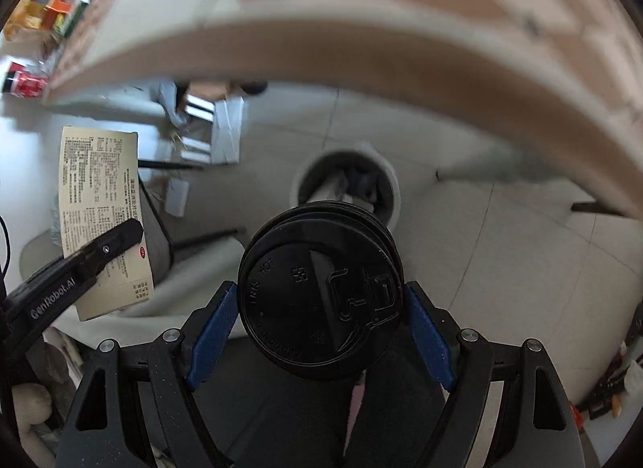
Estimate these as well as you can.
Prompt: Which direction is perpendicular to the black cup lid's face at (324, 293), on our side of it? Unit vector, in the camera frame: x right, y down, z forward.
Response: (-0.08, 0.09, -0.99)

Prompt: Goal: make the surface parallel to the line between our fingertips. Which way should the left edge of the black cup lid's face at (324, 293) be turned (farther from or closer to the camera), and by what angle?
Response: Turn it 5 deg closer to the camera

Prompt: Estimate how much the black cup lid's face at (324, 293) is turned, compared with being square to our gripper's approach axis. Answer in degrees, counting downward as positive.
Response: -13

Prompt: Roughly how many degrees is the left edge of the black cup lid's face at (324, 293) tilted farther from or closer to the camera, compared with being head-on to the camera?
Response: 4 deg farther

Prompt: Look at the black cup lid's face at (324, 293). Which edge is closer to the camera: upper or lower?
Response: Upper

